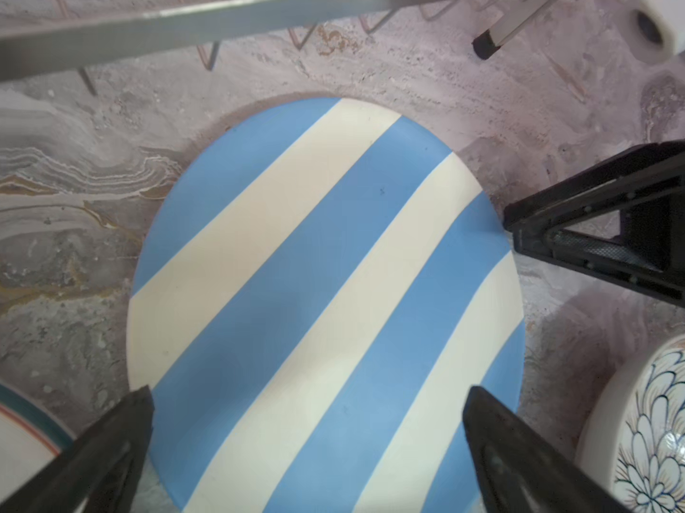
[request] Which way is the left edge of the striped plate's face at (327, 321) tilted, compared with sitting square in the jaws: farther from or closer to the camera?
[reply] Closer
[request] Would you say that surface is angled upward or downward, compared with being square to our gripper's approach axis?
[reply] Up
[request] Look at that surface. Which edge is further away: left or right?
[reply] Right
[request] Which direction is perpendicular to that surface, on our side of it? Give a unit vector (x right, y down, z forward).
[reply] [0.43, -0.08, -0.90]
